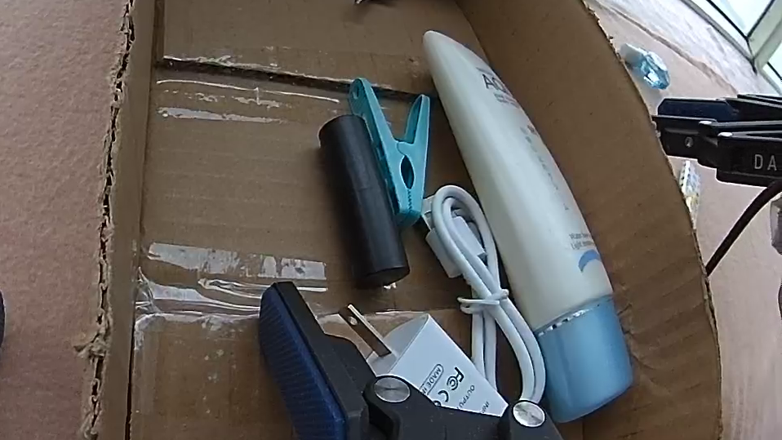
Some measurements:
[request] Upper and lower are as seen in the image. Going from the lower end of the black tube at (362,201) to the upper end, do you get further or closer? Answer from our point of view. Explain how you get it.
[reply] Ends: upper (336,117); lower (383,285)
Axis, lower to upper (right, down, forward): x=-0.28, y=-0.90, z=0.34
Result: further
